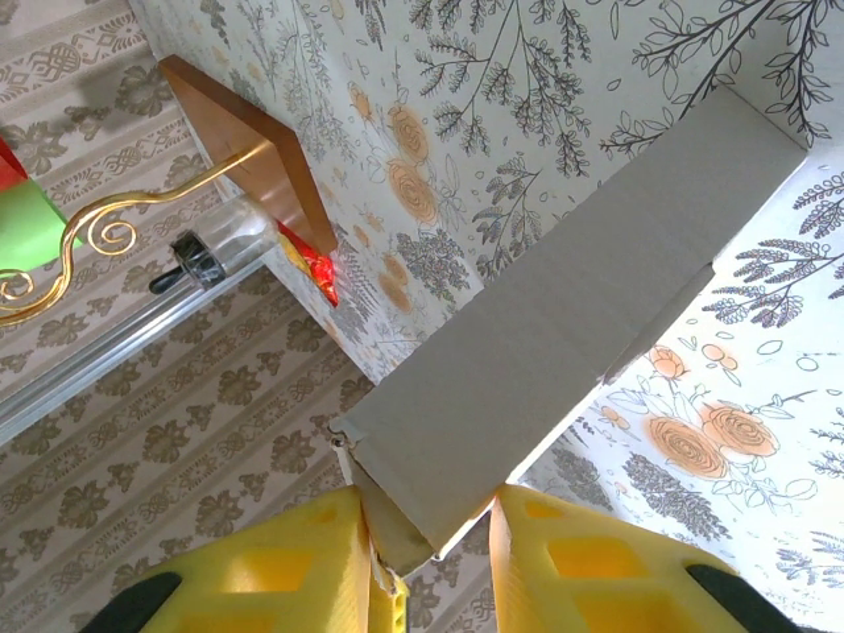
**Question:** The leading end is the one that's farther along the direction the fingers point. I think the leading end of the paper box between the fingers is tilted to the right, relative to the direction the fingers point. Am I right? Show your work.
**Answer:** Ends: right <767, 118>; left <353, 524>
Axis, left to right (right, down, forward): (0.72, -0.62, 0.31)
Fingers: (0.00, -0.42, 0.91)
Result: yes

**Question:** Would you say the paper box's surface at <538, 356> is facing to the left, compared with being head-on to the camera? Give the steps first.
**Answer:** Normal (right, down, forward): (0.08, -0.37, -0.93)
Result: no

